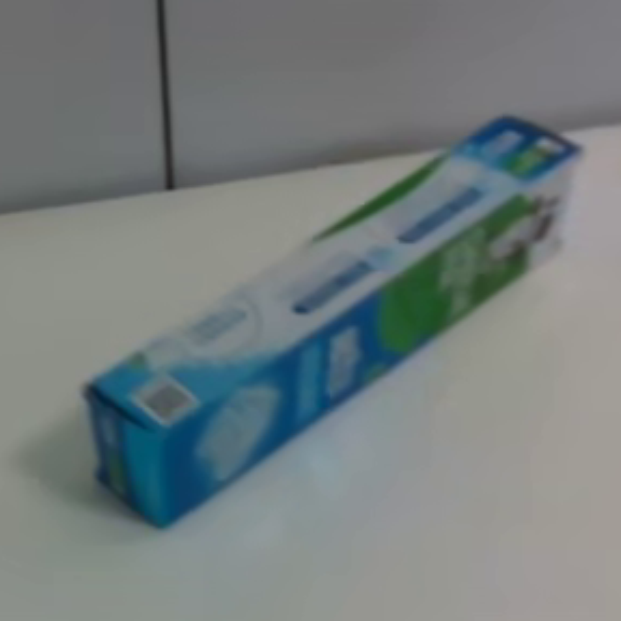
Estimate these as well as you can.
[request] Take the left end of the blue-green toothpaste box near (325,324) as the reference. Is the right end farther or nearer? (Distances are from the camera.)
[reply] Farther.
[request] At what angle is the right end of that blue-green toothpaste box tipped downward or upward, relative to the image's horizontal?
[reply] Up by 35 deg.
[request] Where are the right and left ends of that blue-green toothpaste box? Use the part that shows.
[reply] (578,144) and (100,483)
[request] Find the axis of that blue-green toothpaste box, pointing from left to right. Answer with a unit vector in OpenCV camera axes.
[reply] (0.67, -0.46, 0.58)
